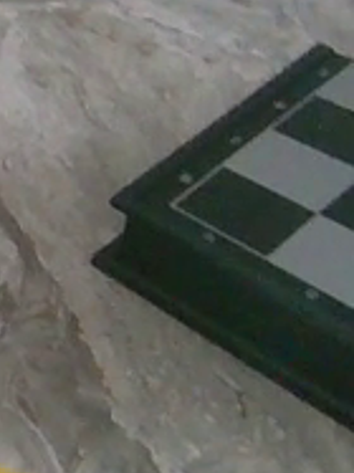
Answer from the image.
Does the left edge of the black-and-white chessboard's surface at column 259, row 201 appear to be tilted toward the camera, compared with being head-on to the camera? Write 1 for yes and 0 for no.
1
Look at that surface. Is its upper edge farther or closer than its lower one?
farther
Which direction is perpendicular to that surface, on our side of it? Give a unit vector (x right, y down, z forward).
x=0.26, y=-0.69, z=-0.67
